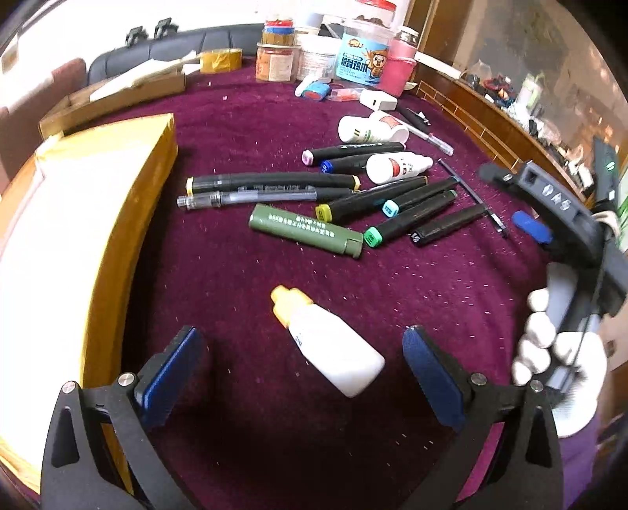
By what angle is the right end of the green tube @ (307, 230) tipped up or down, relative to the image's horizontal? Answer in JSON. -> {"direction": "down", "degrees": 18}
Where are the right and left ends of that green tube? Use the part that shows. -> (363, 249) and (251, 213)
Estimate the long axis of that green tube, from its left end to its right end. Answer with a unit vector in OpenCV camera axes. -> x=0.95, y=0.30, z=0.04
